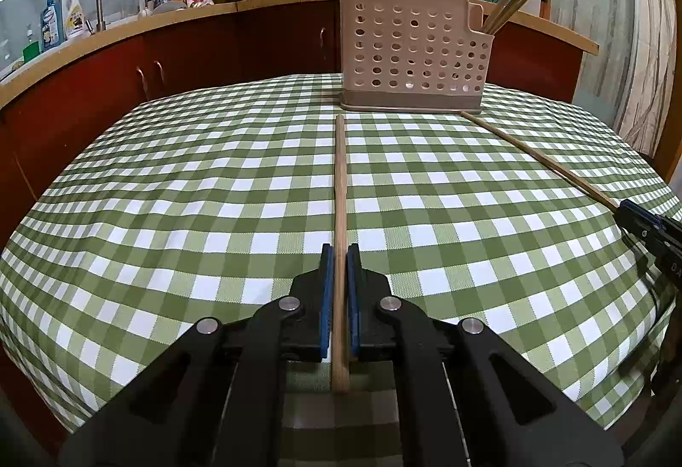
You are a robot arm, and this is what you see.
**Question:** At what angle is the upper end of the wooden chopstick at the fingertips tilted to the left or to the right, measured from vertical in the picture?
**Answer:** 0 deg

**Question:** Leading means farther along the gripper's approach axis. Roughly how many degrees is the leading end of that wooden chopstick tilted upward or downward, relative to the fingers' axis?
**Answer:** upward by 24 deg

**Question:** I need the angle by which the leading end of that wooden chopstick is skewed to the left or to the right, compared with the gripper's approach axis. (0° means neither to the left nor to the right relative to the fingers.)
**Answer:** 0 deg

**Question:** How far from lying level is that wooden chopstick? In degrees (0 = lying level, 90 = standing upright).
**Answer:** 1 deg

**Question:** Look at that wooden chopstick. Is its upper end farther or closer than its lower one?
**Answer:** farther

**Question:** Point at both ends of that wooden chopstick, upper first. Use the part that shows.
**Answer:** column 340, row 114 and column 340, row 393

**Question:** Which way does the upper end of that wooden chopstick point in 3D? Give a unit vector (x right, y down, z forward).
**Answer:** [0.00, -0.75, 0.66]

